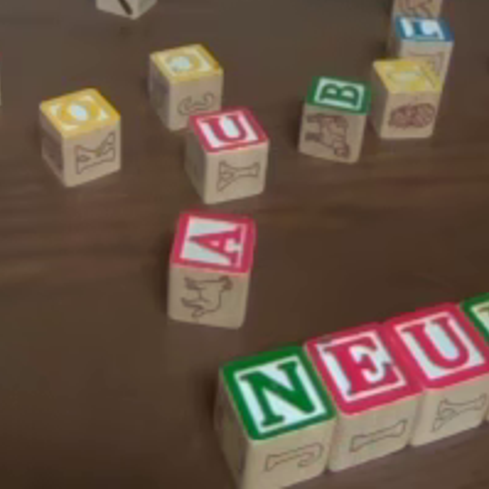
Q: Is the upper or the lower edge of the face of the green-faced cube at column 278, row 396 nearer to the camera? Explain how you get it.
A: Normal (right, down, forward): x=0.06, y=-0.71, z=-0.70
Result: lower
